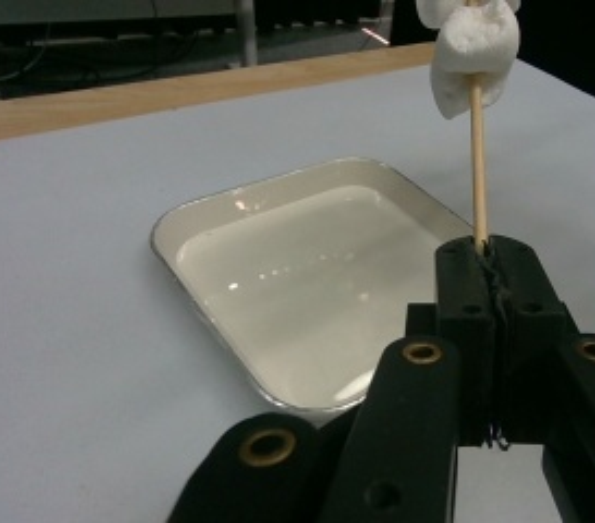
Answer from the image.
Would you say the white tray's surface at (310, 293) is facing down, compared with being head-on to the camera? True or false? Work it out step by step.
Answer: Normal (right, down, forward): (-0.02, -0.73, -0.69)
Result: False
